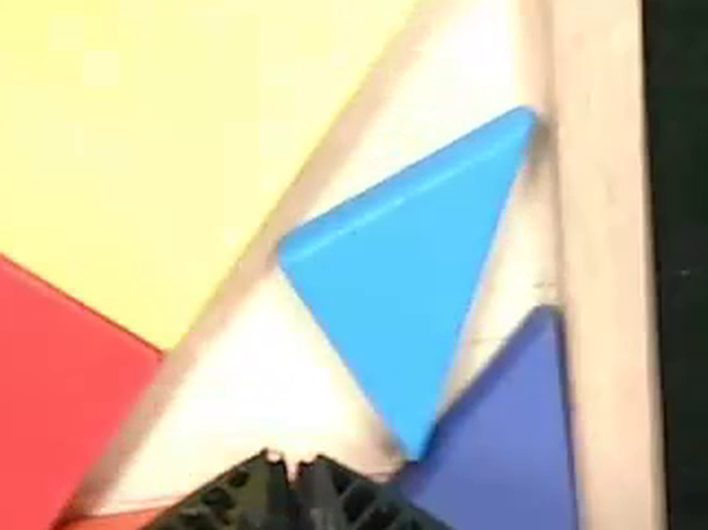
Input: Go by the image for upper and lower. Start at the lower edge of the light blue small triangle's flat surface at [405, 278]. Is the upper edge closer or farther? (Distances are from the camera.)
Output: Closer.
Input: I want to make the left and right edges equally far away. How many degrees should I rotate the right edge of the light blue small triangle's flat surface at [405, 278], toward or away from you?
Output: Turn it toward me by 3°.
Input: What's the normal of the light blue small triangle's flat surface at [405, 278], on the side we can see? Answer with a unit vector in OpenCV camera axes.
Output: (-0.01, 0.33, -0.94)
